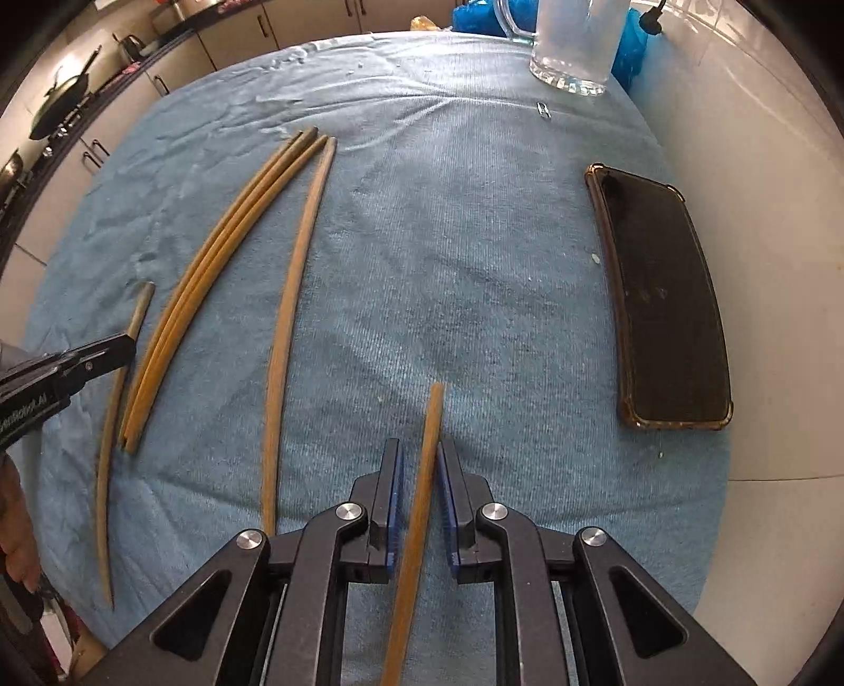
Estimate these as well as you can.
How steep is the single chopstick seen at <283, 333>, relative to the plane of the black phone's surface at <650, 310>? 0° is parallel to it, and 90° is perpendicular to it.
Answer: 0 degrees
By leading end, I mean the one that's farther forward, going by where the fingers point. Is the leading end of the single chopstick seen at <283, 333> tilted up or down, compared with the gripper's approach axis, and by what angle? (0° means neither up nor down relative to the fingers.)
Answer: 61 degrees up
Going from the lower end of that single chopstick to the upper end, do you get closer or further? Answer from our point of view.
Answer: further
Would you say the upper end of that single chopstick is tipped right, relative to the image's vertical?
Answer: yep
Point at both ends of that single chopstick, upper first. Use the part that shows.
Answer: <334, 138> and <269, 535>
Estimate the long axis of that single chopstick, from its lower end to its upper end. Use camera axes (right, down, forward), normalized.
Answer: (0.04, -0.95, 0.30)
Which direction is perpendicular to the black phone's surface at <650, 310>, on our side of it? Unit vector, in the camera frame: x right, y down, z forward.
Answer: (-0.10, -0.31, -0.95)
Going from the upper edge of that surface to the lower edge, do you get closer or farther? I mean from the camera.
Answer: closer
